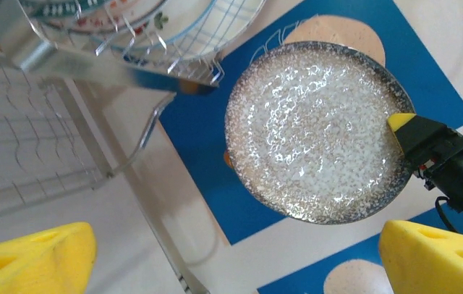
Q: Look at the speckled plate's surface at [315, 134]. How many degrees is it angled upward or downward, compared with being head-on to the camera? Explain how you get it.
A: Normal (right, down, forward): x=-0.09, y=-0.24, z=-0.97
Result: Up by 17°.
